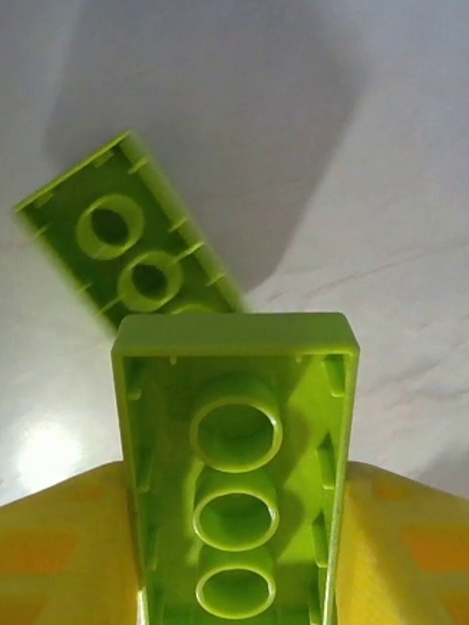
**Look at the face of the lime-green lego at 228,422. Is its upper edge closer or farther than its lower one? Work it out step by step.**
Normal (right, down, forward): x=0.06, y=0.43, z=-0.90
Result: Closer.

